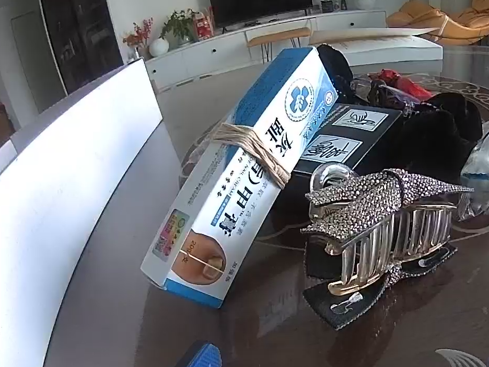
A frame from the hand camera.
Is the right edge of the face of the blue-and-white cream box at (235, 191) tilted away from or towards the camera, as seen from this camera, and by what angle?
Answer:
42 deg away from the camera
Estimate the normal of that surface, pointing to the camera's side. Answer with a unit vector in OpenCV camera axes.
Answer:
(0.68, 0.19, -0.71)
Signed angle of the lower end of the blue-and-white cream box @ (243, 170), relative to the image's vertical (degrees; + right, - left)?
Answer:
-31
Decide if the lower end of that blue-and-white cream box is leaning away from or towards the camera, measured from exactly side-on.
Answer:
towards the camera
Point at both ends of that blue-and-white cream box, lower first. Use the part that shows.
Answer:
(178, 297) and (324, 52)
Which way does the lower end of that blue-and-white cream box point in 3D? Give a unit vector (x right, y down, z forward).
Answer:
(-0.48, 0.85, -0.23)
